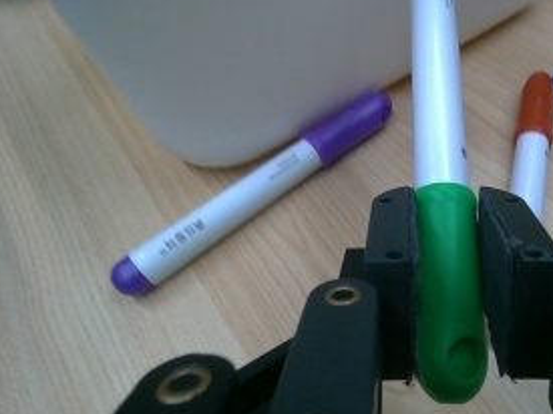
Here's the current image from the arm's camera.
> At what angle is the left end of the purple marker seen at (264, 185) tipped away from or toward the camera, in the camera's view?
toward the camera by 11°
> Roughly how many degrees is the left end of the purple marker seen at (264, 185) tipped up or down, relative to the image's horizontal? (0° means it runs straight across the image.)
down by 35°
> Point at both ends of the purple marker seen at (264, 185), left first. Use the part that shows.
(117, 289) and (388, 97)
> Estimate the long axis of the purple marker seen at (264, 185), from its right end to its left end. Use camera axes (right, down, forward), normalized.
[-0.78, 0.60, -0.16]
